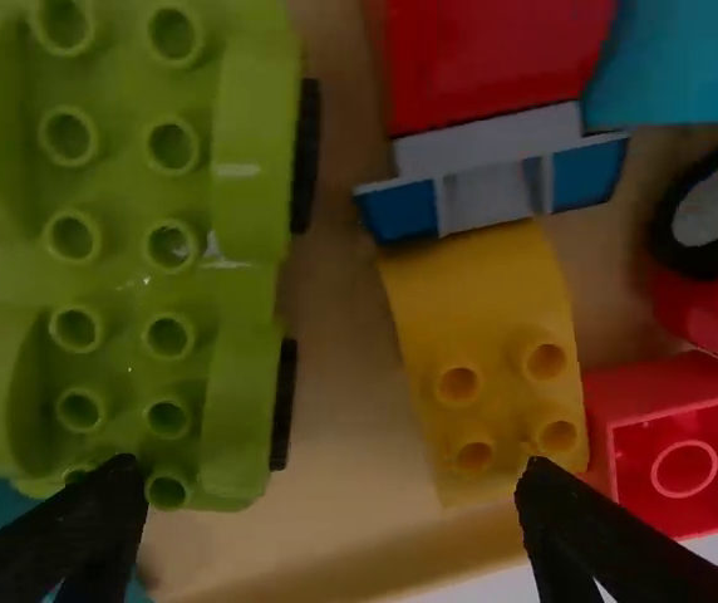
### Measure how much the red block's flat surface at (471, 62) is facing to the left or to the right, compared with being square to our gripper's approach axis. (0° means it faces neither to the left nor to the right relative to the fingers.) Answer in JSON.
{"direction": "none", "degrees": 0}

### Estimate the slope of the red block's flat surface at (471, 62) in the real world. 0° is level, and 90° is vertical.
17 degrees.

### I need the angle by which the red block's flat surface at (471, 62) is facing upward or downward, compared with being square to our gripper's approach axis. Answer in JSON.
{"direction": "down", "degrees": 8}

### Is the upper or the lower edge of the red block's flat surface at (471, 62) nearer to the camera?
The upper edge.

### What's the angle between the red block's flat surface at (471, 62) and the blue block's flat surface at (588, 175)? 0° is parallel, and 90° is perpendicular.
11 degrees.

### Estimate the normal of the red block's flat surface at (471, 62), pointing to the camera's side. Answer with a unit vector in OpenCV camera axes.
x=0.05, y=0.56, z=-0.83

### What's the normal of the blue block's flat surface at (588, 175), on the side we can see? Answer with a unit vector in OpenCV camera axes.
x=0.15, y=0.41, z=-0.90

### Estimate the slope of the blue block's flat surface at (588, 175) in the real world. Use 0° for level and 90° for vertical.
8 degrees.

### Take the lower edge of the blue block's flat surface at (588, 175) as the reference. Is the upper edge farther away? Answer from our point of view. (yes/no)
No.

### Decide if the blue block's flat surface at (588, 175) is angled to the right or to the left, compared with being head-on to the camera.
Right.

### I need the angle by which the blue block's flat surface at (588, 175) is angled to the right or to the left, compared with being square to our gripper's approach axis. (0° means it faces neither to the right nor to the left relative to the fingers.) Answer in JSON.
{"direction": "right", "degrees": 6}

